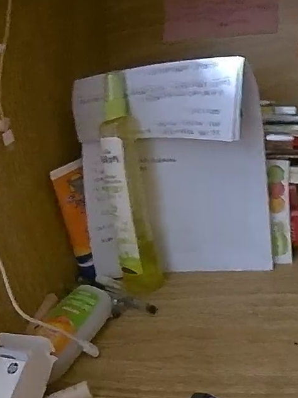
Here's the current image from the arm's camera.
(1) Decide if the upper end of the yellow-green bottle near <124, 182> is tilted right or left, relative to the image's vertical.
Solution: left
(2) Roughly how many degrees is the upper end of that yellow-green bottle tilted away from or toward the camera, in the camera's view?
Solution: toward the camera by 9°
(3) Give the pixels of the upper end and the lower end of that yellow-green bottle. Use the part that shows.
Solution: <115, 71> and <147, 292>
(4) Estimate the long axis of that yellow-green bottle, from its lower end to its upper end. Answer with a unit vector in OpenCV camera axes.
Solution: x=-0.19, y=-0.96, z=-0.20
